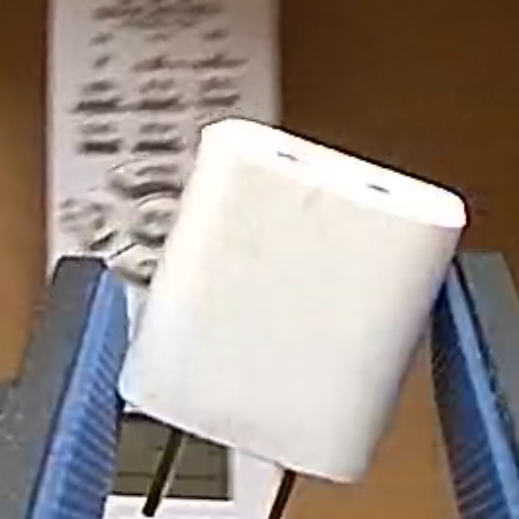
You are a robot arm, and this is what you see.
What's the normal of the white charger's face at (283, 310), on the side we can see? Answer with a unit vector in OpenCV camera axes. (-0.10, 0.13, -0.99)
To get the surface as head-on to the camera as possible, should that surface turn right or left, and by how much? turn it right by 5 degrees
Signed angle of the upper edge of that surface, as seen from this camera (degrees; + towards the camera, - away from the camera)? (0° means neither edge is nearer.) 10
